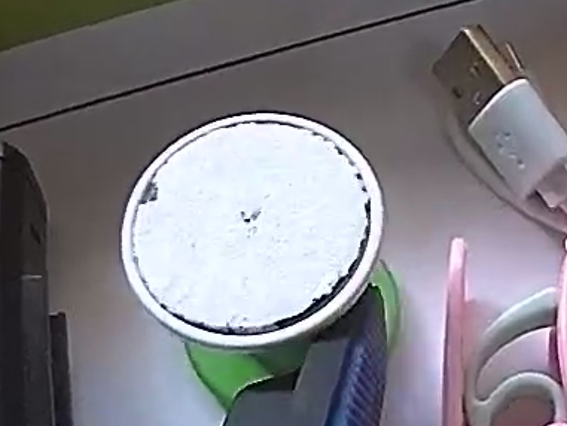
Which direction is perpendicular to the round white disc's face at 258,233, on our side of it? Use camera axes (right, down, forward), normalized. [-0.14, -0.47, -0.87]
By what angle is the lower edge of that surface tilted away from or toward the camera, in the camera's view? toward by 27°
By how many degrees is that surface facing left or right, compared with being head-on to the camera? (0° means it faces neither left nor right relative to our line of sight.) left by 11°
